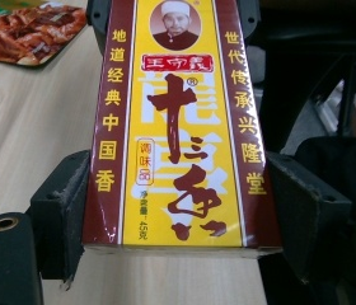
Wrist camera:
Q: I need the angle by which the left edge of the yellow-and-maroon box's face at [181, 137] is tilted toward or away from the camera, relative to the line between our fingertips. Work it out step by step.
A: Normal (right, down, forward): x=0.08, y=-0.47, z=-0.88
Line between the fingertips: x=1.00, y=0.00, z=0.10
Result: 1 degree away
